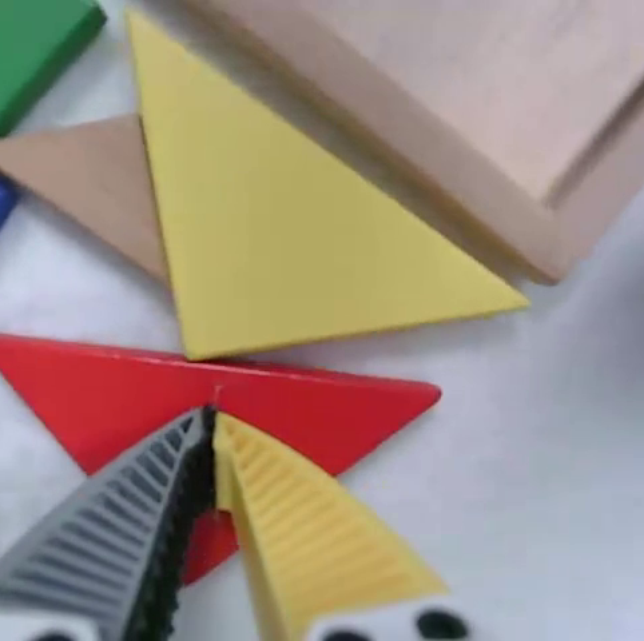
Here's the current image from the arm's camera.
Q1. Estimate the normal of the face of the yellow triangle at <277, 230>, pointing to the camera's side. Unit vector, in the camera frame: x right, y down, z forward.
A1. [0.06, 0.06, -1.00]

